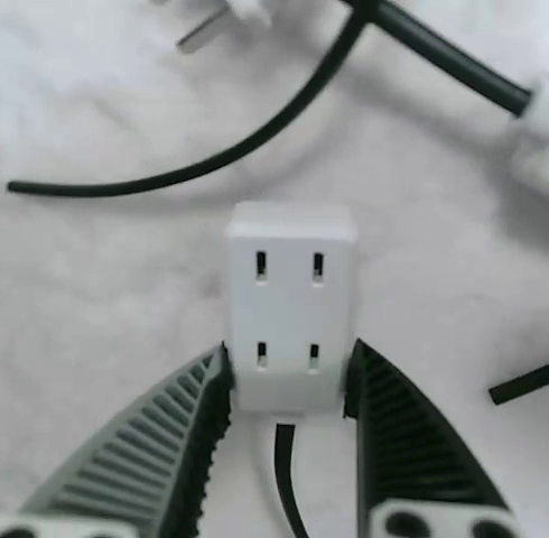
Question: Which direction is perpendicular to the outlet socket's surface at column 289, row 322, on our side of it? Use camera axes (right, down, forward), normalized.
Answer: x=-0.05, y=0.38, z=-0.92

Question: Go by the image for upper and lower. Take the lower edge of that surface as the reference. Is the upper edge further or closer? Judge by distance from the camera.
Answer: closer

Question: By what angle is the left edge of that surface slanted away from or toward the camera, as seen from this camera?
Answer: away by 2°

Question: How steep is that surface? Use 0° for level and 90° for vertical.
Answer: 3°

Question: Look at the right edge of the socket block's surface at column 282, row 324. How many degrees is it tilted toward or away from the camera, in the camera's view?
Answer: toward by 2°

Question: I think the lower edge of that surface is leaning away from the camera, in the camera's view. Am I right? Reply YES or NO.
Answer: YES

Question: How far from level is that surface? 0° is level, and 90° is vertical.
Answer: 3°

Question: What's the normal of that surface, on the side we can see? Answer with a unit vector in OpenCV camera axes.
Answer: x=-0.05, y=0.38, z=-0.92

